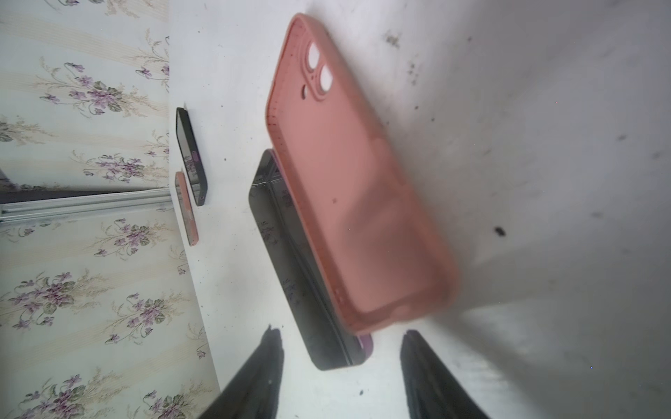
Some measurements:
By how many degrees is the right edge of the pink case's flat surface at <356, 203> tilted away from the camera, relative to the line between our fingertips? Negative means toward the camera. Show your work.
Normal (right, down, forward): [-0.75, 0.16, -0.64]
Line between the fingertips: [1.00, 0.00, -0.01]
Result: -48
